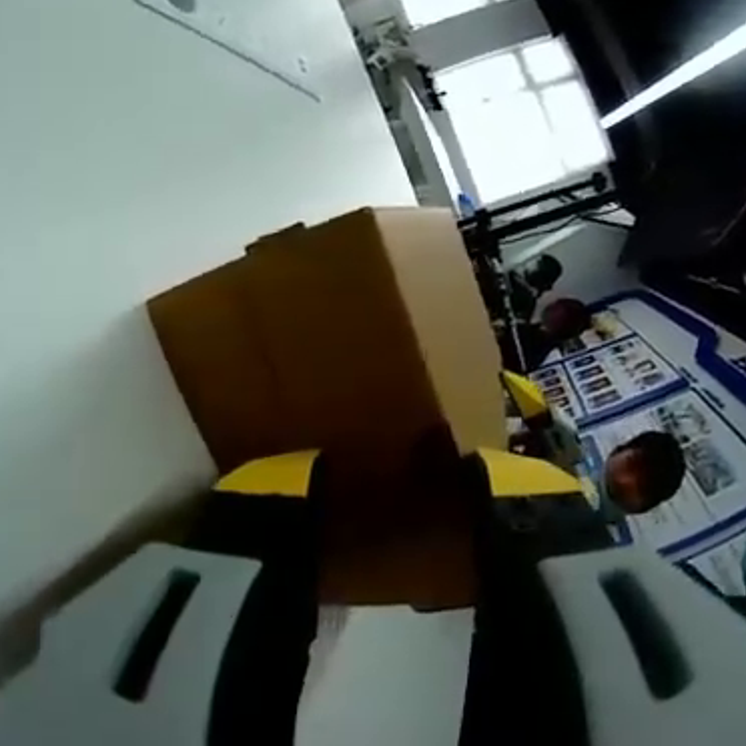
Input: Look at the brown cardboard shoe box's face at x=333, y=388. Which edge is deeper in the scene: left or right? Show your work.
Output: Normal (right, down, forward): x=-0.24, y=0.29, z=-0.93
Result: left
